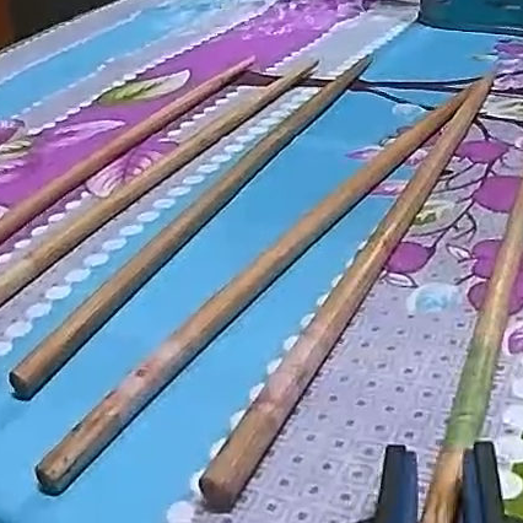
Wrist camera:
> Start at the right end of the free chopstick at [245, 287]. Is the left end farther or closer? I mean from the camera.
Closer.
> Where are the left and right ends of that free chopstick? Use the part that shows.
[40, 486] and [460, 98]
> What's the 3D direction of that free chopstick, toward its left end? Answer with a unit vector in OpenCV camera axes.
x=-0.56, y=0.50, z=-0.66
